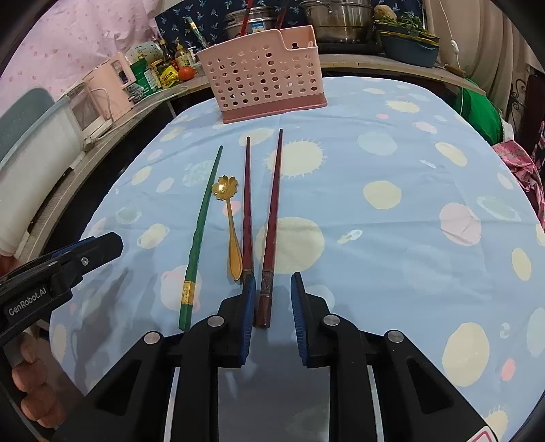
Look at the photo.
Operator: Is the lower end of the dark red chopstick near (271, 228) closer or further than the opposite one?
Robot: closer
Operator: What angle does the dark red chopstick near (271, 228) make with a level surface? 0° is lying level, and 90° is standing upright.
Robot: 0 deg
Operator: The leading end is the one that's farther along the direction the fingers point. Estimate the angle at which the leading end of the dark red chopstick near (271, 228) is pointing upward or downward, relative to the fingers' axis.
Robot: up by 39 deg
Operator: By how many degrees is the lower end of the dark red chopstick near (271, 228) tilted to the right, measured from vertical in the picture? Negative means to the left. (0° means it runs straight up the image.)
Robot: -5
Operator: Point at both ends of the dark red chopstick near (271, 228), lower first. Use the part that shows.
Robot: (262, 328) and (281, 128)
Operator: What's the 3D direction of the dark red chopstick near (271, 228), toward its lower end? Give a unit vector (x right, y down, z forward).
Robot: x=-0.07, y=0.78, z=-0.62
